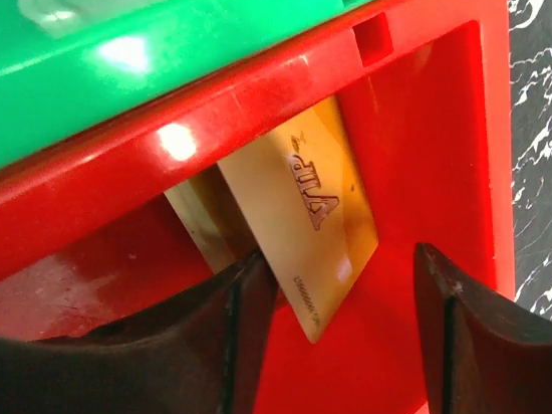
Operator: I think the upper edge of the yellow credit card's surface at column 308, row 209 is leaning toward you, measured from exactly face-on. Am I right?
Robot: yes
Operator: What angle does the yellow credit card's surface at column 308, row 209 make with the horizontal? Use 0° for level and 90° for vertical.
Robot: 21°
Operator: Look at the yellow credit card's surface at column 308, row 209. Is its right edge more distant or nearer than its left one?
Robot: more distant
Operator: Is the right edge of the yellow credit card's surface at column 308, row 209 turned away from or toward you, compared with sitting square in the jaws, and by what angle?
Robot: away from me by 56°
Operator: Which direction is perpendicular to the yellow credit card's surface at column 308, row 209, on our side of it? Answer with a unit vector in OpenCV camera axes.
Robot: x=0.71, y=0.17, z=-0.68
